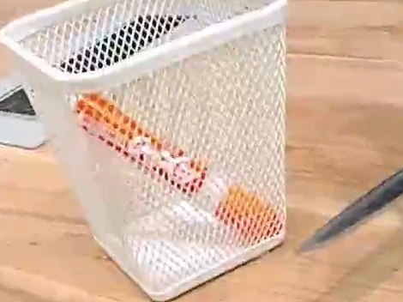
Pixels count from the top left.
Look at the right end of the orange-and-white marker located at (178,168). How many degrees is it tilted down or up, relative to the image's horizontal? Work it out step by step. Ends: right (280,235); left (75,102)
Result: Down by 33 deg
